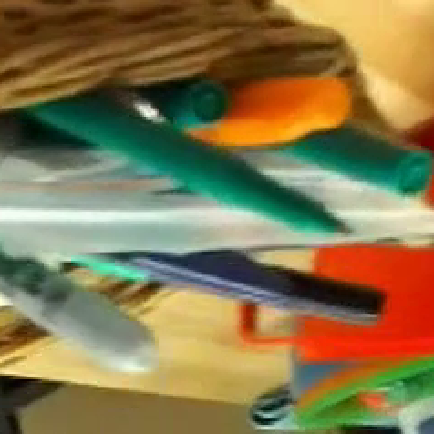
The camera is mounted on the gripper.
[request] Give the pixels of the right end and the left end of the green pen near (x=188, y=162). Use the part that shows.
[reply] (x=346, y=232) and (x=33, y=93)
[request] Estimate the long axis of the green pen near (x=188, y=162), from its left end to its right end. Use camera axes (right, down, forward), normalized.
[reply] [0.79, 0.39, -0.47]
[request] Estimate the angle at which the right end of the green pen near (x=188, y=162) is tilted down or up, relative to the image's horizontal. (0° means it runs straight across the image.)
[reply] 24 deg down
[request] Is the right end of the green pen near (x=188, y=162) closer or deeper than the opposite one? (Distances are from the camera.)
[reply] Closer
